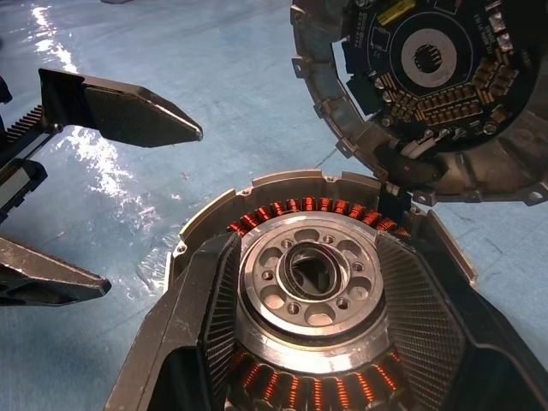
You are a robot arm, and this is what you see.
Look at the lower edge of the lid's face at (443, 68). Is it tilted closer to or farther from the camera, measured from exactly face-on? farther from the camera
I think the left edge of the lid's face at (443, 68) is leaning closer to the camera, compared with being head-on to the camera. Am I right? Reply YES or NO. NO
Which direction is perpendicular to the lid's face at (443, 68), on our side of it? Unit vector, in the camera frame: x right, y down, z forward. (-0.73, 0.54, -0.42)
